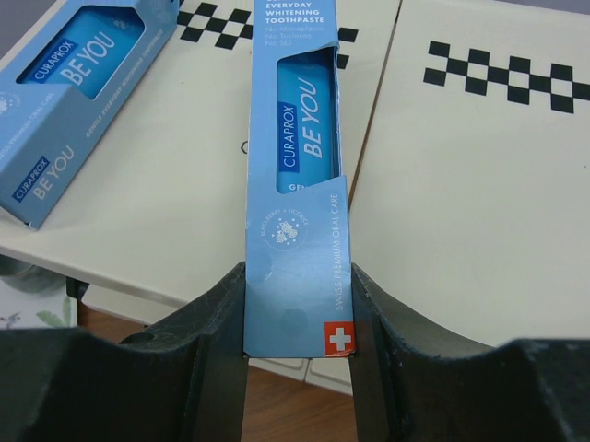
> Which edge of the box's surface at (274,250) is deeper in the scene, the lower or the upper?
Upper.
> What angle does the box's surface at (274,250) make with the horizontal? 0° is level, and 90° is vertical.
7°.
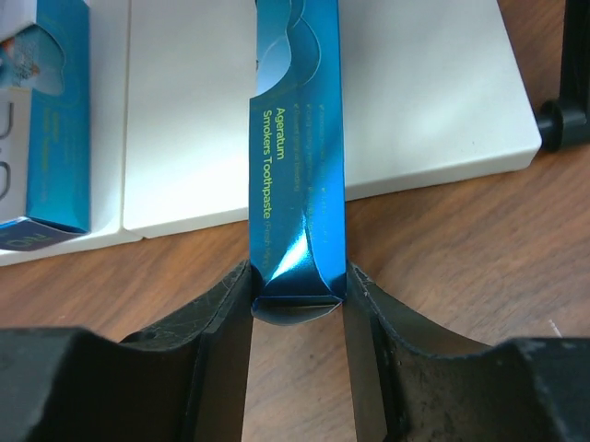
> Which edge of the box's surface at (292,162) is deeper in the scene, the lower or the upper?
Upper.
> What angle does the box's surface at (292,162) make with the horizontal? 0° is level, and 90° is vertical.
10°.
